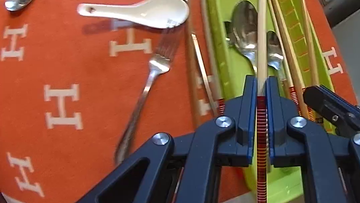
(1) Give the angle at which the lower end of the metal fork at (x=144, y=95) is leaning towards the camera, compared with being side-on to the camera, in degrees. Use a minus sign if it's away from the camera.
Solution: 6
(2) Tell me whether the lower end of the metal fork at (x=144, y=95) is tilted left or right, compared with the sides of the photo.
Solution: left
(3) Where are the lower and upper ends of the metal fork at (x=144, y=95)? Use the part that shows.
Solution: (x=118, y=165) and (x=178, y=26)
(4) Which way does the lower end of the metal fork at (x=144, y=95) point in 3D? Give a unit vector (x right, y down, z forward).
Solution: x=-0.39, y=0.91, z=-0.14
